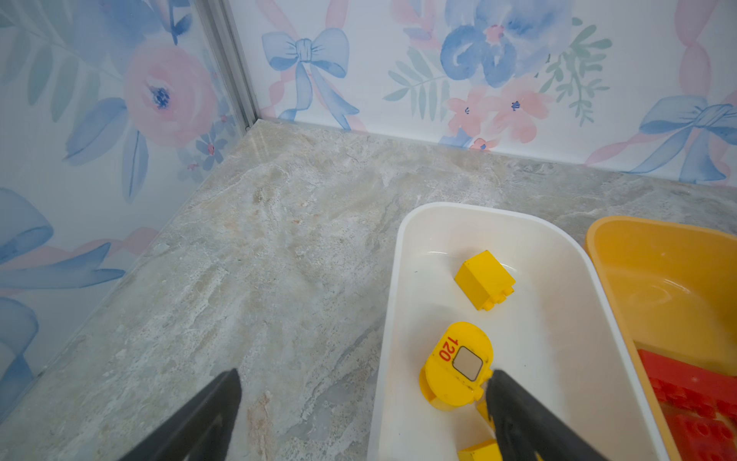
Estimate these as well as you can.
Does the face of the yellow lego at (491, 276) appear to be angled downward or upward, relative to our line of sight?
upward
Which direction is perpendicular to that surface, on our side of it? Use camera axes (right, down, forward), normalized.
x=0.02, y=-0.61, z=-0.79
